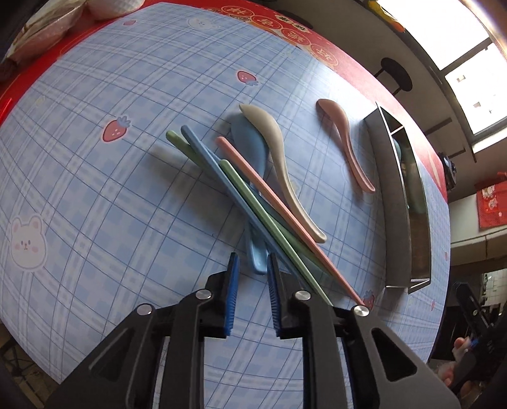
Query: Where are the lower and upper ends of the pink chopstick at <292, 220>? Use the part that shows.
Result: <362, 306> and <217, 137>
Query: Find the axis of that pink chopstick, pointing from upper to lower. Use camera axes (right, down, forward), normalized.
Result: x=0.67, y=0.74, z=0.07
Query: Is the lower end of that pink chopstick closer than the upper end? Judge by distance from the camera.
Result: no
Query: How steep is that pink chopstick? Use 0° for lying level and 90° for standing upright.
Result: 2 deg
